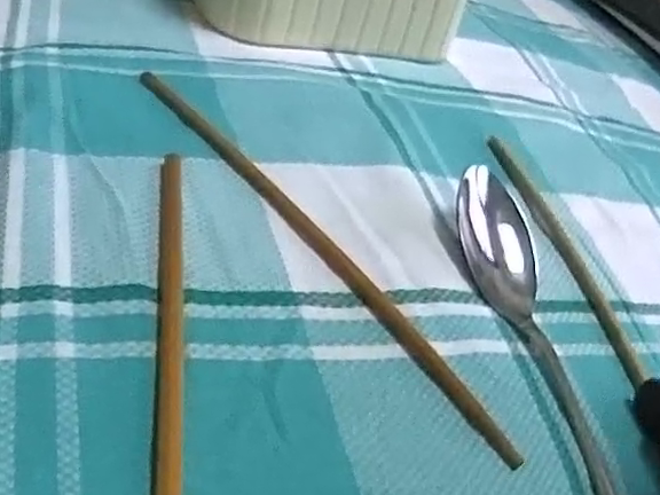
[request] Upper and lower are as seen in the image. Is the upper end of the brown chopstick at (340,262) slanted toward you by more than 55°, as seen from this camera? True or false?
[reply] False.
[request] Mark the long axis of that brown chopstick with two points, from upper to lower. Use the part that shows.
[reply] (142,74) and (518,467)
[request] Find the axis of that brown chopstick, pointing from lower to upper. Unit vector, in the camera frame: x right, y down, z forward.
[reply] x=-0.61, y=-0.62, z=0.49
